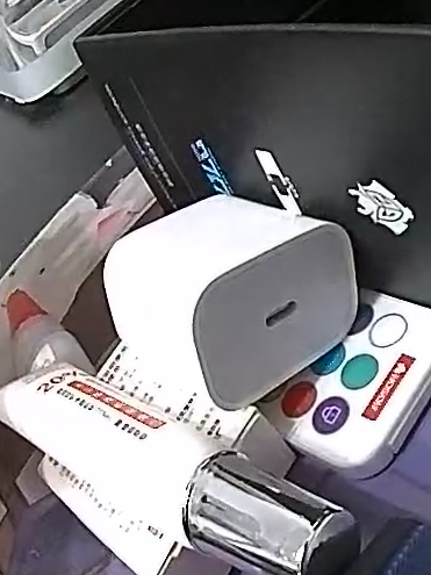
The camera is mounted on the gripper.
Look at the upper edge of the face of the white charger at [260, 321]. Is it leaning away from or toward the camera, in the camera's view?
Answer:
Toward.
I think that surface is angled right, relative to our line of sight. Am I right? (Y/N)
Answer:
Y
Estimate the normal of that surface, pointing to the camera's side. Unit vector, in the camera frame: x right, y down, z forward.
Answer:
x=0.53, y=0.22, z=-0.82
